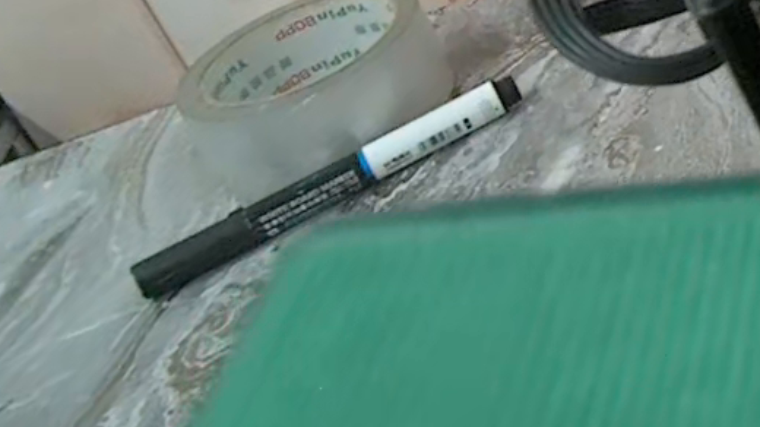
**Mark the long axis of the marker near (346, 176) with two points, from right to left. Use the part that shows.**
(516, 87) and (137, 286)

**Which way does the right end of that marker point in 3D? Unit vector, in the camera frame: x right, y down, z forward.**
[0.88, -0.47, -0.09]

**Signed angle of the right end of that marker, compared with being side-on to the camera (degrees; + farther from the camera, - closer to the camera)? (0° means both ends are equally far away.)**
-6

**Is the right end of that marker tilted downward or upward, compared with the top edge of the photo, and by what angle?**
28° up

